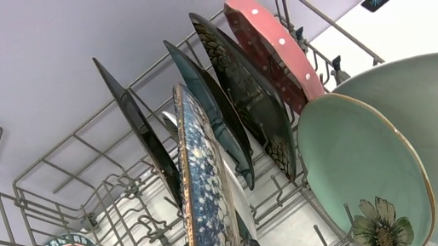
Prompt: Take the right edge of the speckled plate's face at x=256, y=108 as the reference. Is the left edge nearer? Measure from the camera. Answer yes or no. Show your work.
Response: Normal (right, down, forward): x=-0.83, y=0.53, z=-0.17
Result: no

